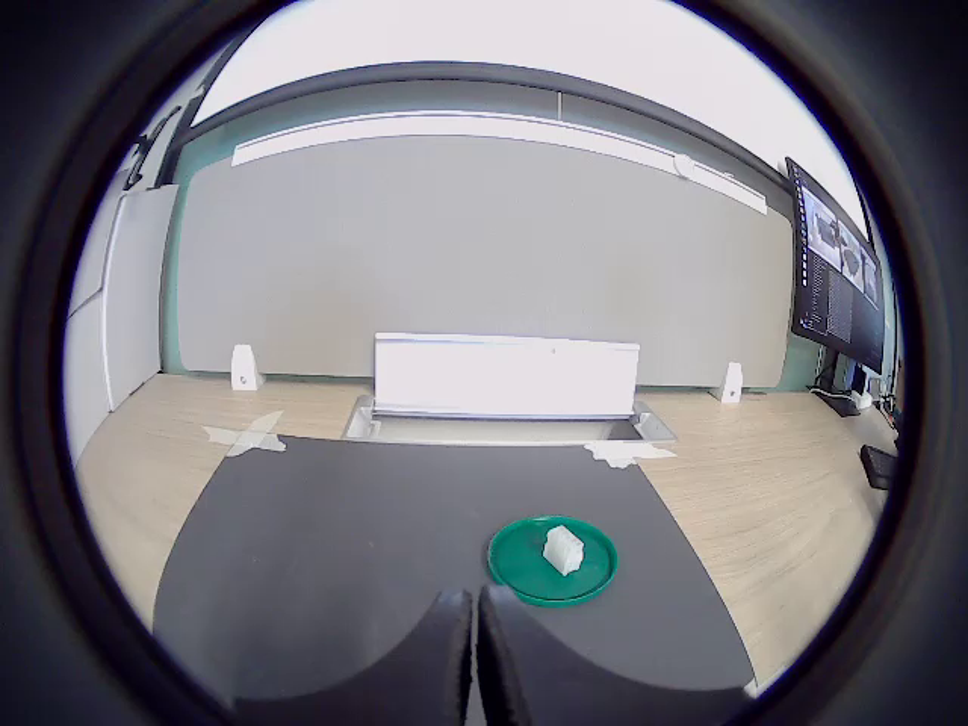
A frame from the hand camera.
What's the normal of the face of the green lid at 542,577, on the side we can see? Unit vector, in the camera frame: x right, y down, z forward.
x=0.05, y=-0.94, z=-0.33
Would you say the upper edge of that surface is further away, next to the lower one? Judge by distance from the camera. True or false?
true
